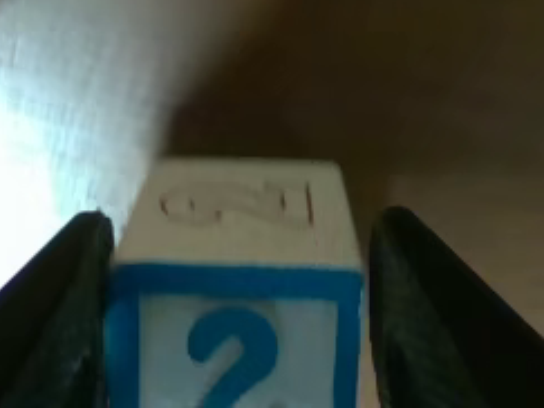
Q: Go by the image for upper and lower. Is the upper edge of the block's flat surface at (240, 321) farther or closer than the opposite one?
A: Closer
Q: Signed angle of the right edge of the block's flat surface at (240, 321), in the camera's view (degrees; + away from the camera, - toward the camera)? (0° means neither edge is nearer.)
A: 1
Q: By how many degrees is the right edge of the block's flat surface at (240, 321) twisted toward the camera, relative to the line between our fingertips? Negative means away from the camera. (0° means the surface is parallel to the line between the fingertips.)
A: -1
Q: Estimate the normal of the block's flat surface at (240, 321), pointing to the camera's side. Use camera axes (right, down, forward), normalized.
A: (0.06, 0.35, -0.93)
